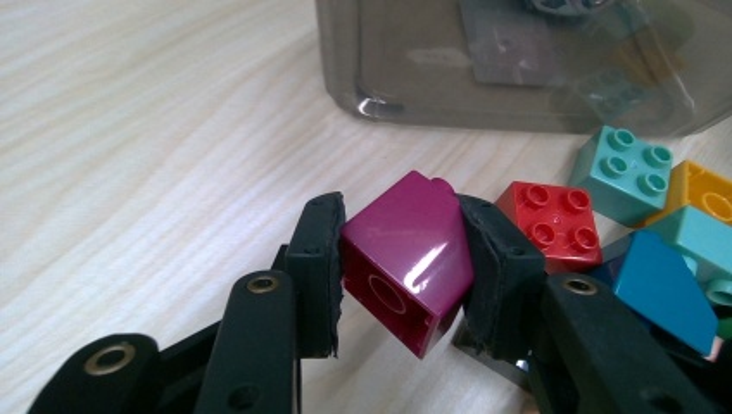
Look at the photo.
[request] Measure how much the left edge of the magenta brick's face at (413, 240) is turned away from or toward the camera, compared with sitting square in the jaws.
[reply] 3° toward
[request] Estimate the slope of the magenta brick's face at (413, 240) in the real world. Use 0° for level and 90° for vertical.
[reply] 14°
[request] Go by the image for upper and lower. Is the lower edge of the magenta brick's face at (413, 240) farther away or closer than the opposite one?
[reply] closer
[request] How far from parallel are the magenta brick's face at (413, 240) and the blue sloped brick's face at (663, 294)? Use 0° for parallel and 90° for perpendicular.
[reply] 13°
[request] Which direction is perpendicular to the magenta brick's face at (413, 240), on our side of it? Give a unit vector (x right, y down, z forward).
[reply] (0.06, -0.65, -0.76)
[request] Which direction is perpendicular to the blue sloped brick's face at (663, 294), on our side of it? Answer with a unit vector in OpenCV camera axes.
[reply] (0.08, -0.46, -0.89)
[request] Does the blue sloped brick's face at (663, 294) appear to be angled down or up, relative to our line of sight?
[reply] up
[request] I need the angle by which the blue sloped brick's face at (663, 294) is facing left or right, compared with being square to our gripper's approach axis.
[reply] 6° right
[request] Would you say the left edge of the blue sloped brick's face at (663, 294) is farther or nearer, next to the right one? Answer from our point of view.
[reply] nearer
